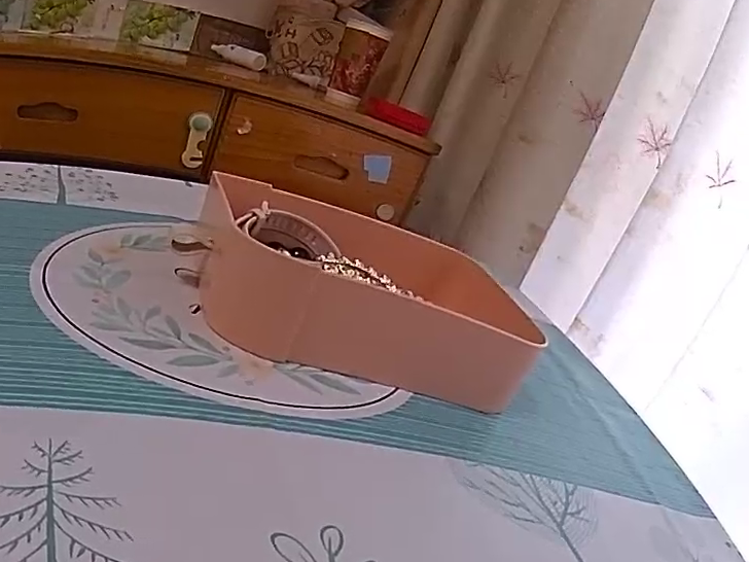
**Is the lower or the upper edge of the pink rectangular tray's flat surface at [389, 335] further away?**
lower

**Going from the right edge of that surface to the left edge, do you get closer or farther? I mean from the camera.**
closer

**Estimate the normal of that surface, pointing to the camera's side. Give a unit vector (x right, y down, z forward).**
[0.27, 0.44, -0.86]

